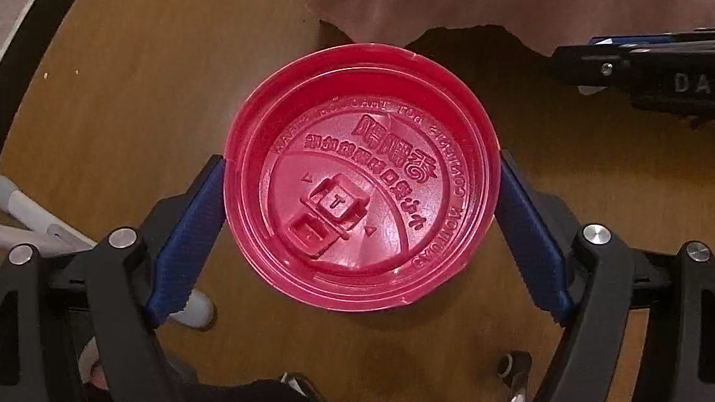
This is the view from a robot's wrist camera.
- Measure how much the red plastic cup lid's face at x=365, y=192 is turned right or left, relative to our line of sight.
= 1° left
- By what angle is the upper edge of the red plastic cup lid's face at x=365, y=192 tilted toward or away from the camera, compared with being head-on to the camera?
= 12° away
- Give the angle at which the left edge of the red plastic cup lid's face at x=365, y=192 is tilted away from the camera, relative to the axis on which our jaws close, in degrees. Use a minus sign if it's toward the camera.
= 3
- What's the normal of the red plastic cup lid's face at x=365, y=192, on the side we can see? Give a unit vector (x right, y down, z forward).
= (-0.03, -0.18, -0.98)
